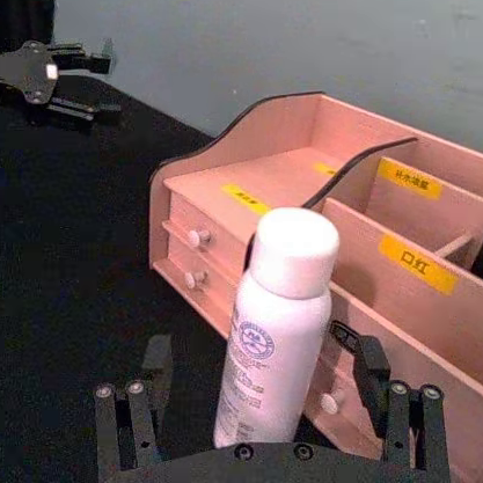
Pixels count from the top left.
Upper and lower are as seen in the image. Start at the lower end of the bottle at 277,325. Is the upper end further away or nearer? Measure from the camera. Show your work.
Ends: upper 303,209; lower 247,456
Axis, lower to upper (right, down, forward): (0.14, -0.86, -0.49)
Result: Nearer.
